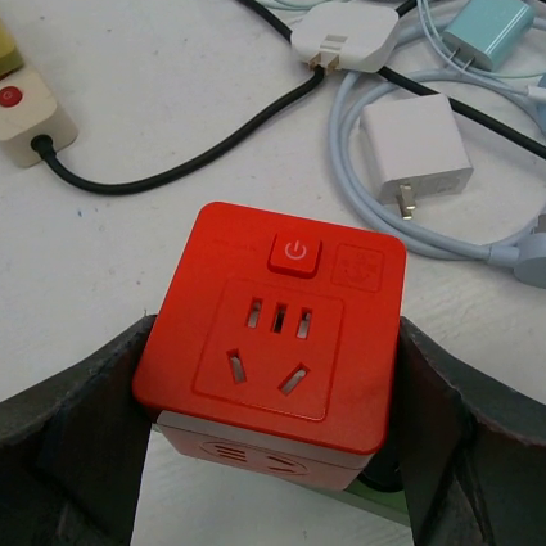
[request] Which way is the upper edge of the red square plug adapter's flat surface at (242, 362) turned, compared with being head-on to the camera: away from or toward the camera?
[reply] away from the camera
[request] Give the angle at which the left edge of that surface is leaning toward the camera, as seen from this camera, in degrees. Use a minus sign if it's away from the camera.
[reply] -6
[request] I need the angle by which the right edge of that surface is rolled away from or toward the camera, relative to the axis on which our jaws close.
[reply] 0°
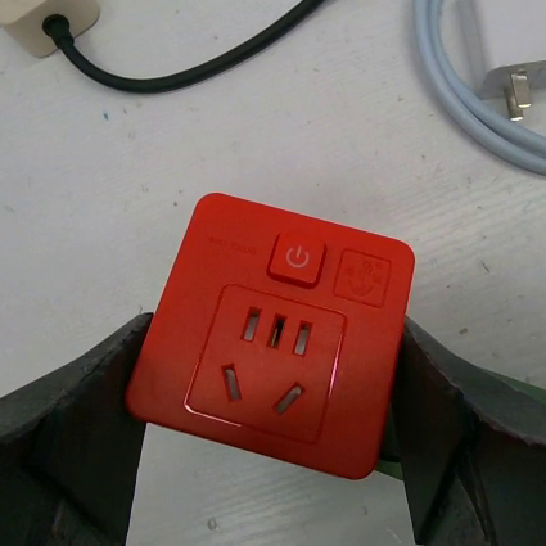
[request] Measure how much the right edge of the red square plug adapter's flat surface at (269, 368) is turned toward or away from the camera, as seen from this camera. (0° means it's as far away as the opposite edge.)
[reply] 3° toward the camera
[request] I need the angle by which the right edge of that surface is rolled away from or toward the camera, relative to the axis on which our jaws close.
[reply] 0°
